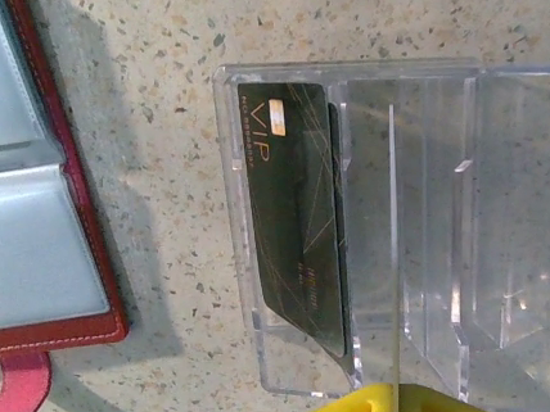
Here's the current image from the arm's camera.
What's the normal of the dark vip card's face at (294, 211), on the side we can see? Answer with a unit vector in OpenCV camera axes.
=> [-0.85, 0.23, -0.48]
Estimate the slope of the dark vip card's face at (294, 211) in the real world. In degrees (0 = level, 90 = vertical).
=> 46°.
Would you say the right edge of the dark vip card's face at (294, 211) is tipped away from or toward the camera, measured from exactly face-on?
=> Toward the camera.
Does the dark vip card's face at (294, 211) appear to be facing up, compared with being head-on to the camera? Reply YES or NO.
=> NO
